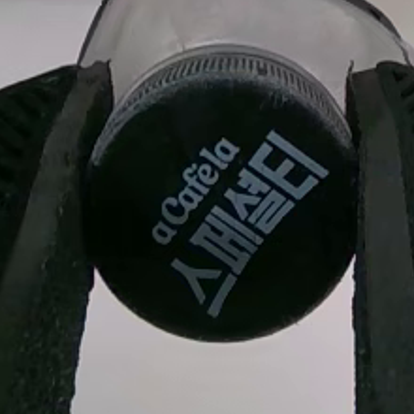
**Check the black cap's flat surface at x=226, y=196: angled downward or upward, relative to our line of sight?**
down

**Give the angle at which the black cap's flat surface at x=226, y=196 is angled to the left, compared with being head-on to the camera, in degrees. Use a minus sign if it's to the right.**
3

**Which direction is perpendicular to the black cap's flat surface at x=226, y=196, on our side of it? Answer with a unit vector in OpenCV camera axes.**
[-0.08, 0.45, -0.89]

